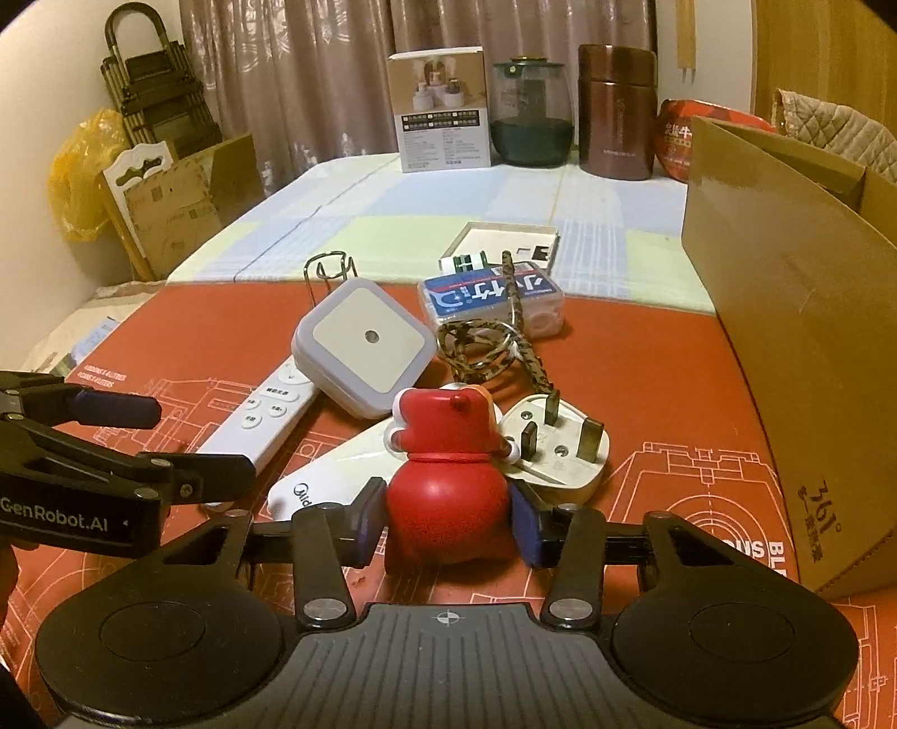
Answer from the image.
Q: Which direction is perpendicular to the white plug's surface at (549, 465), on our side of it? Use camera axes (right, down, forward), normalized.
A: [-0.02, -0.69, -0.72]
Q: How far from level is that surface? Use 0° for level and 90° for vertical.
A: 6 deg
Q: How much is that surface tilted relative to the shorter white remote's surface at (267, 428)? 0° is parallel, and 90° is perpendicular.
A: 10 deg
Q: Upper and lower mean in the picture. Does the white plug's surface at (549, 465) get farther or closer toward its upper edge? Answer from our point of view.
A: Farther
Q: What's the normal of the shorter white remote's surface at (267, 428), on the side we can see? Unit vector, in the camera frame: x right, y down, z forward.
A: [-0.04, -0.81, -0.58]
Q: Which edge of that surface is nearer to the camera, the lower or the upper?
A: The lower edge
